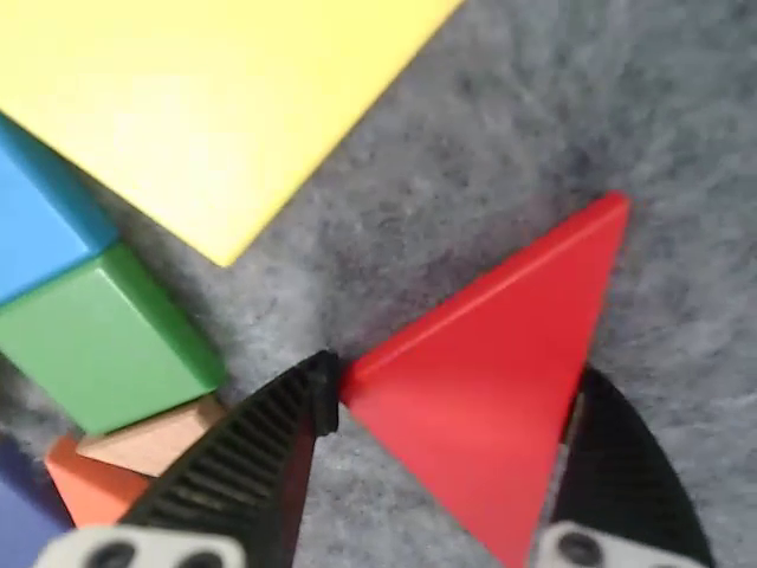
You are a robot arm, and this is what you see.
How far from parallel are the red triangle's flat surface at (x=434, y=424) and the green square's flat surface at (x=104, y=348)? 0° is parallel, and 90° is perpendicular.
0 degrees.

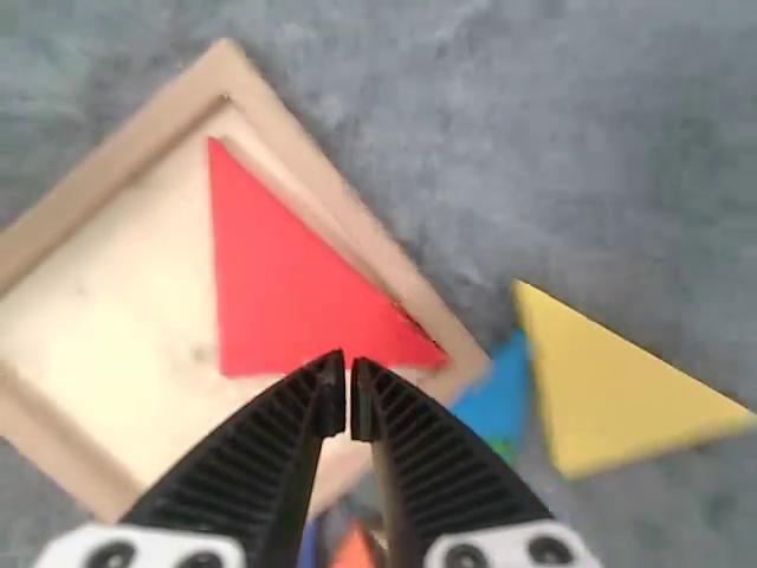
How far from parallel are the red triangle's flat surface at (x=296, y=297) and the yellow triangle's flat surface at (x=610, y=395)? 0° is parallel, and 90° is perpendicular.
3 degrees.

